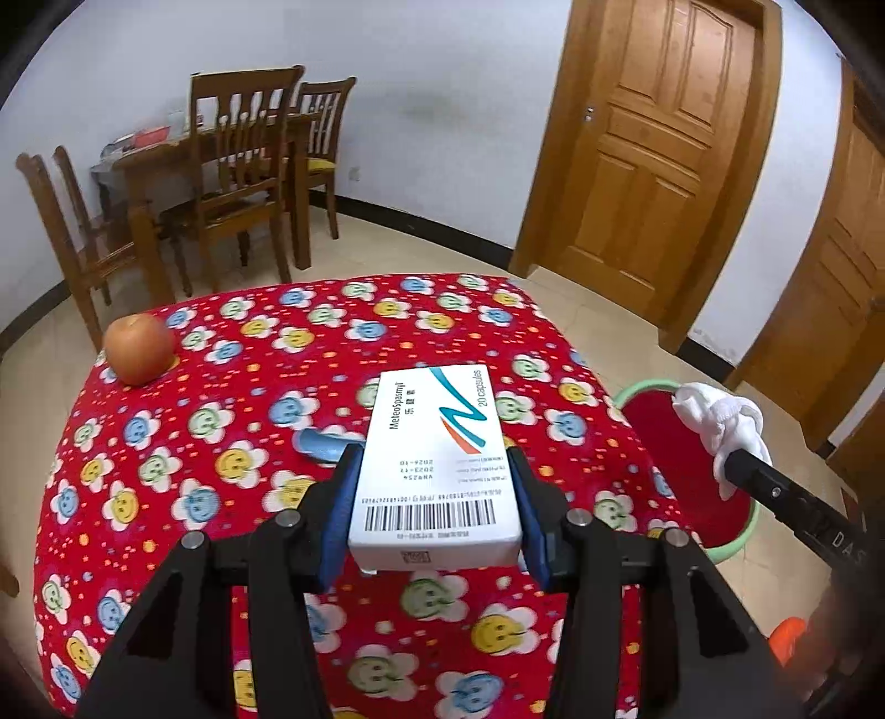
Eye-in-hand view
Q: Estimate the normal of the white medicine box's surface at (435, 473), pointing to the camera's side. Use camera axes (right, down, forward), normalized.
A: [-0.07, -0.83, -0.56]
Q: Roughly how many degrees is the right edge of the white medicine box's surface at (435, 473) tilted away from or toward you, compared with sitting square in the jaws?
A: 5° toward me.
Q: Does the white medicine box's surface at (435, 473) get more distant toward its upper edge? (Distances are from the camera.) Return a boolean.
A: True
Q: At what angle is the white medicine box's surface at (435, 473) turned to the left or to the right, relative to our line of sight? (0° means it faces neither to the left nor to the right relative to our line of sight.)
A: 6° to the left.
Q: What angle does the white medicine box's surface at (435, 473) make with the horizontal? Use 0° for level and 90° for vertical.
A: 14°.
